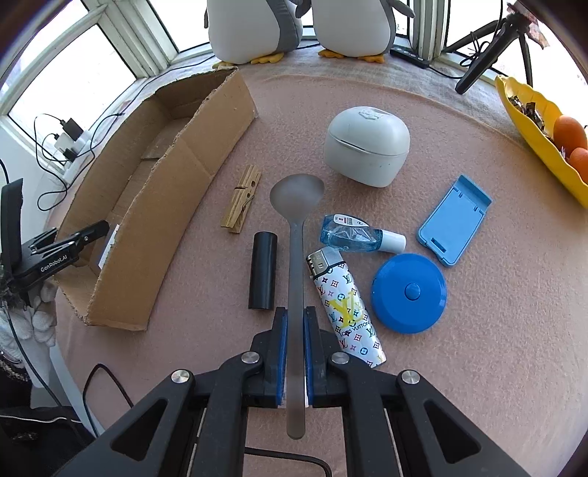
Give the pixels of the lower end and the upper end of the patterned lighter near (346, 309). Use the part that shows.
(370, 369) and (320, 249)
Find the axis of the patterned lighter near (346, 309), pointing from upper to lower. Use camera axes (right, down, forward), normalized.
(0.33, 0.84, -0.43)
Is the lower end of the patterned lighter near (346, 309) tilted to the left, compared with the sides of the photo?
No
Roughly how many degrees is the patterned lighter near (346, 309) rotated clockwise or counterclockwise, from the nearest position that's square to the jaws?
24 degrees counterclockwise
